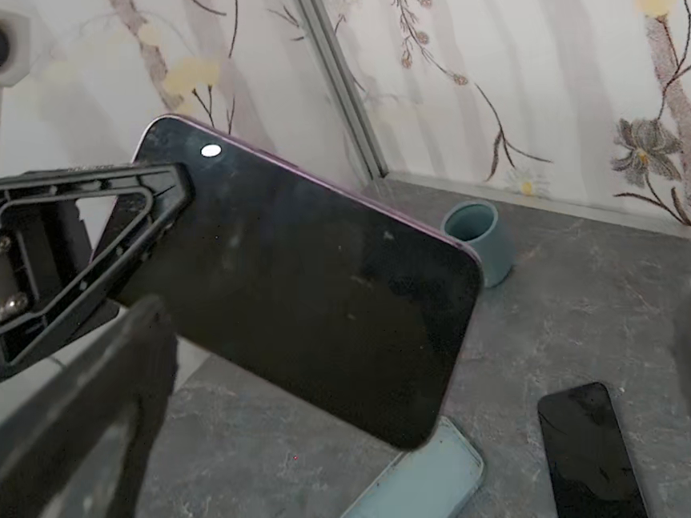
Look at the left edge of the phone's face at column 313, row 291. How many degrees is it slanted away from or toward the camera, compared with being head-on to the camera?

16 degrees away from the camera.

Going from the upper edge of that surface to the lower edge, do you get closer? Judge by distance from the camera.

Nope.

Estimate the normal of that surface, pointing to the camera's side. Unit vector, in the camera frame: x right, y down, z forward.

[-0.21, 0.20, -0.96]

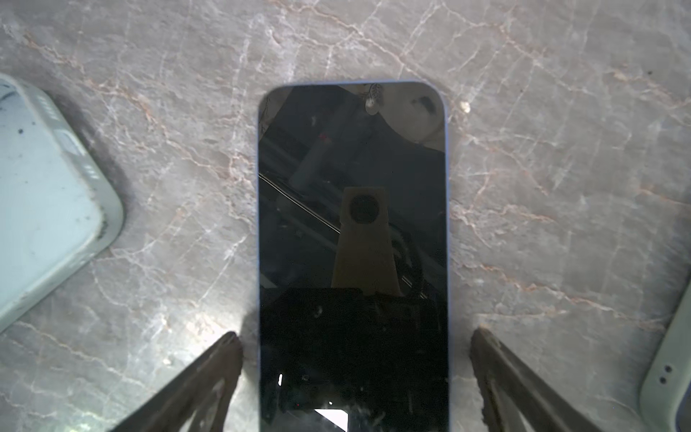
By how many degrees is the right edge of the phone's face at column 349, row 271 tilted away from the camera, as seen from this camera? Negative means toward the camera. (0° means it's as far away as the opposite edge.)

-2

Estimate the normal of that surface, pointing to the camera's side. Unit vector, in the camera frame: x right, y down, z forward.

[-0.04, 0.02, -1.00]

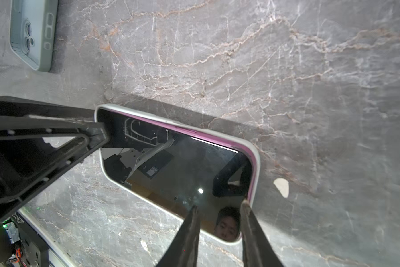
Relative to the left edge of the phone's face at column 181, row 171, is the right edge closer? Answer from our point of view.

Yep.

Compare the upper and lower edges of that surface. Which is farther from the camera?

The lower edge.

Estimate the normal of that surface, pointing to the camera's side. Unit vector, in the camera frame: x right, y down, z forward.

[-0.45, 0.18, -0.87]

